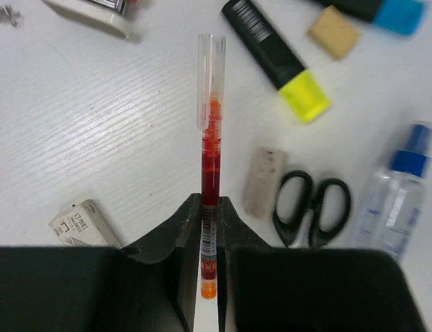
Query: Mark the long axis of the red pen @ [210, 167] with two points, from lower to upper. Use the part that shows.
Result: [207, 298] and [213, 34]
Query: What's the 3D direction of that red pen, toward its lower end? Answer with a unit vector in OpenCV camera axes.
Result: [-0.03, 0.98, 0.19]
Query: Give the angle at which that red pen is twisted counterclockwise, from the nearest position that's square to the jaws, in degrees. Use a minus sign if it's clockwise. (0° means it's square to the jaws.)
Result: -2
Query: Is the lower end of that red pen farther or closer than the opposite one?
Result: farther
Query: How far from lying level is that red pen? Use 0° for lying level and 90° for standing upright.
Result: 7°
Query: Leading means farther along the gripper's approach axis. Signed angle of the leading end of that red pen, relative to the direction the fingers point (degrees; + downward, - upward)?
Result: -51
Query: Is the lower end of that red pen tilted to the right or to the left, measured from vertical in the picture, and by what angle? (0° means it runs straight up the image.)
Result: 1° left
